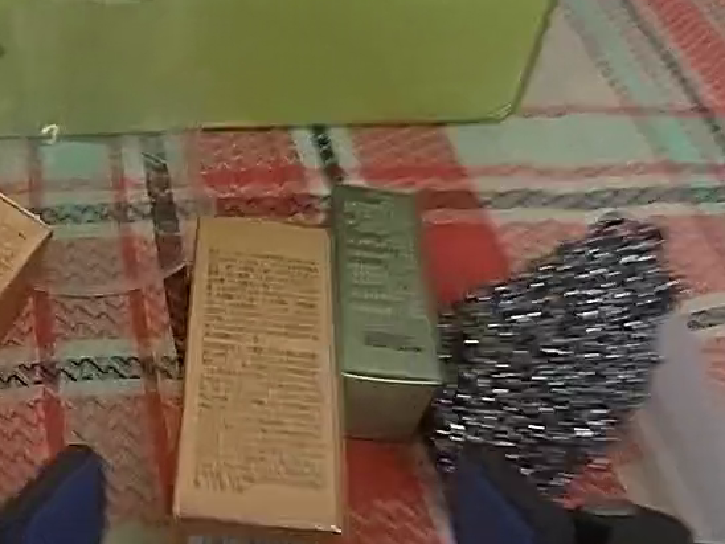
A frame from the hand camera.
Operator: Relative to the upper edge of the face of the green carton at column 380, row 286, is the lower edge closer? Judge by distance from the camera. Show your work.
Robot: Normal (right, down, forward): [0.25, -0.69, -0.68]
Result: Yes
